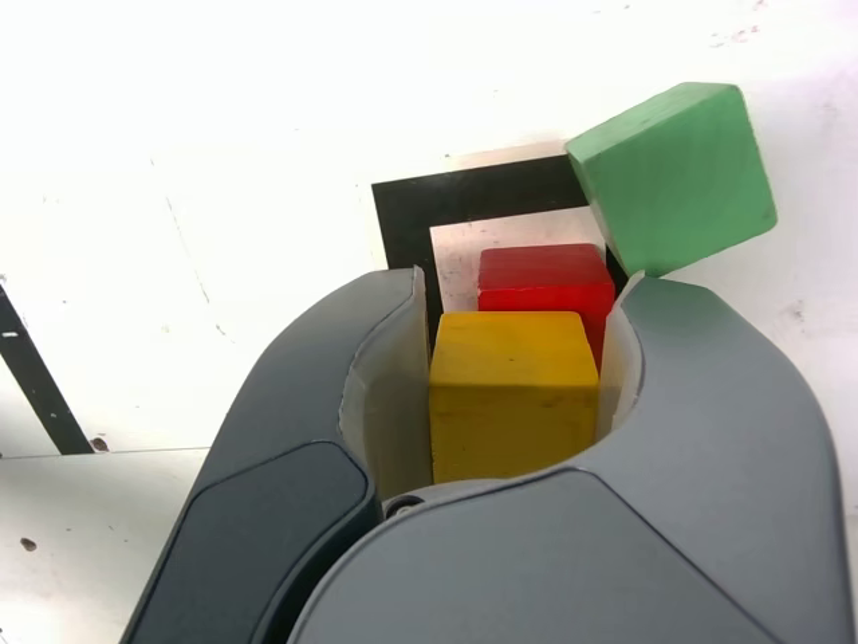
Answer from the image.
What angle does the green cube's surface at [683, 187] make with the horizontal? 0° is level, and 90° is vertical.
2°
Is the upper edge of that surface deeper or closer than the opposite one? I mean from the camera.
Closer
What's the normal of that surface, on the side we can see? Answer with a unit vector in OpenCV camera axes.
x=-0.13, y=0.42, z=-0.90
